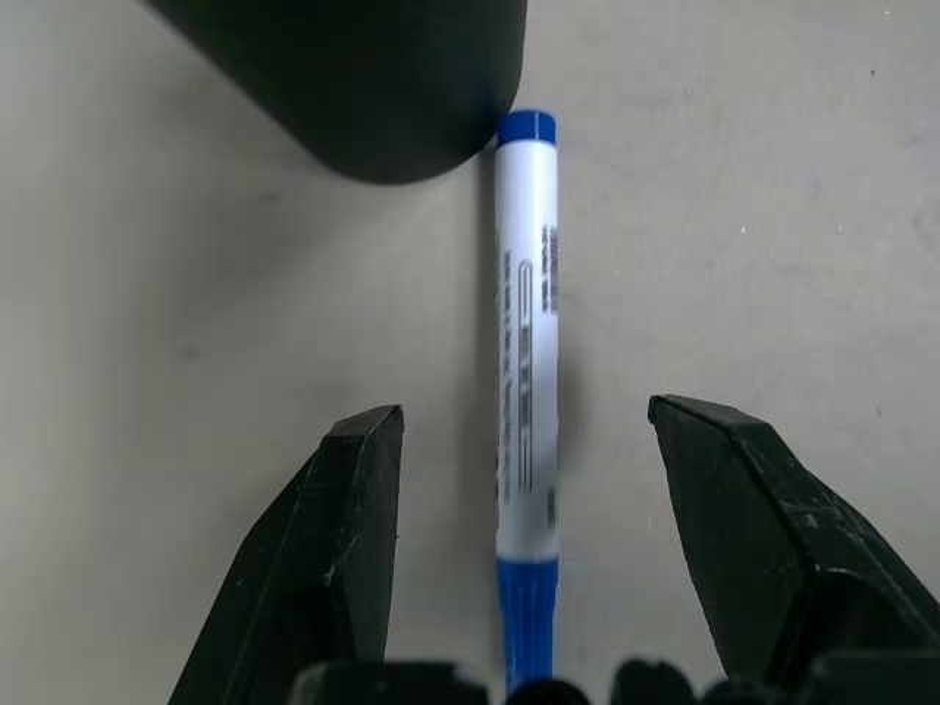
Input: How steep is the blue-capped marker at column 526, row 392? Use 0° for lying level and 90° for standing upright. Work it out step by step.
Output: Ends: lower column 526, row 691; upper column 525, row 110
Axis, upper to lower (right, down, forward): (0.00, 1.00, -0.06)
Up: (-0.05, -0.07, -1.00)
Result: 1 degree
